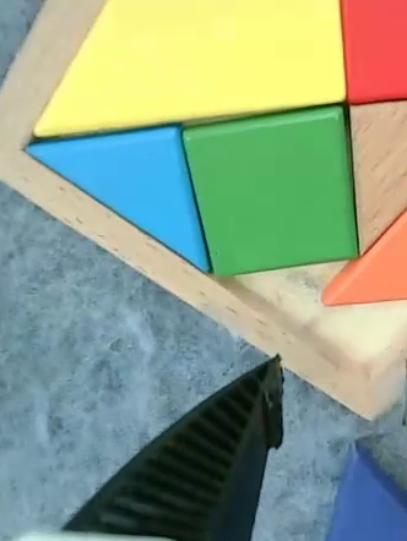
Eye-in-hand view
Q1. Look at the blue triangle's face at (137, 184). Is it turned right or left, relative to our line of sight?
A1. left

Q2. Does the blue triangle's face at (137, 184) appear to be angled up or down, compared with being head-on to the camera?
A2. down

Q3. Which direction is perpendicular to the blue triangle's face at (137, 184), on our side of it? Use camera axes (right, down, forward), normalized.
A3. x=-0.20, y=0.42, z=-0.88

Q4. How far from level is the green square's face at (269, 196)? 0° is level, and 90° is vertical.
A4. 1 degree

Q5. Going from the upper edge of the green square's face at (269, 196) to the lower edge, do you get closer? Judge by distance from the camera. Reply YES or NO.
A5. NO

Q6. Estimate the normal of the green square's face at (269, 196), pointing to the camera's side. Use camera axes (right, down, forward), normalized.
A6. x=-0.20, y=0.40, z=-0.89

